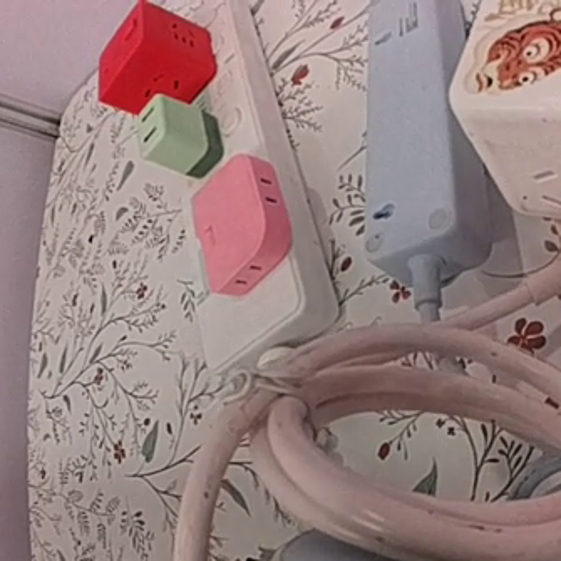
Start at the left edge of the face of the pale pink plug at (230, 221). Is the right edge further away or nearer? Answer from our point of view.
nearer

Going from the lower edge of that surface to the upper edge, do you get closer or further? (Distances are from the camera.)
further

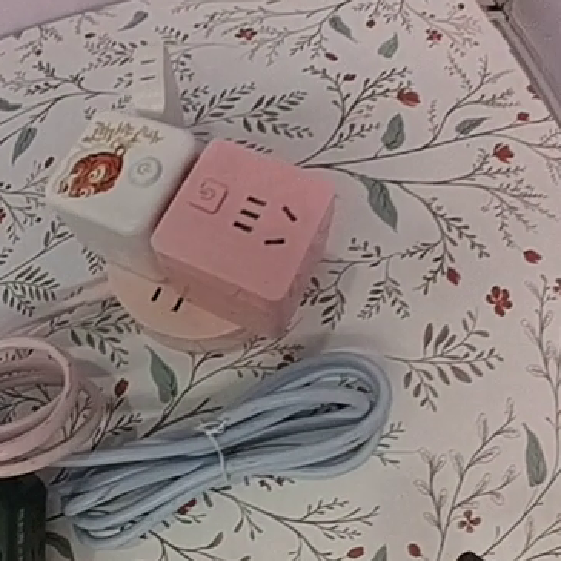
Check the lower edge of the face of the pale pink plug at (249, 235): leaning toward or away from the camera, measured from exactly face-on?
toward the camera

